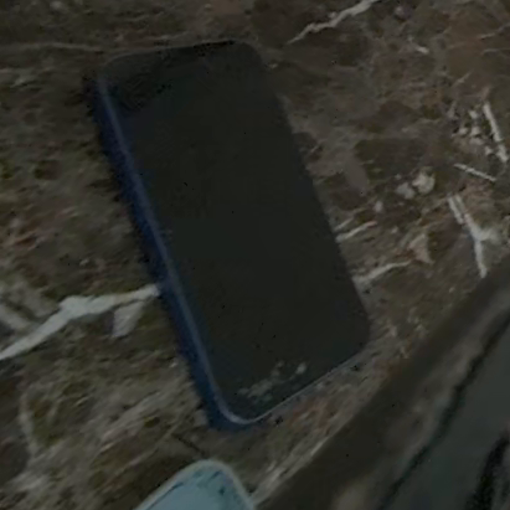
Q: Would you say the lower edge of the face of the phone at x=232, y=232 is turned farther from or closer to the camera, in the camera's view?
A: closer to the camera
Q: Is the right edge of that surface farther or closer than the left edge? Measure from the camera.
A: farther
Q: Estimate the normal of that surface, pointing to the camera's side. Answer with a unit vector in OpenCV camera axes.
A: x=0.57, y=-0.38, z=-0.73
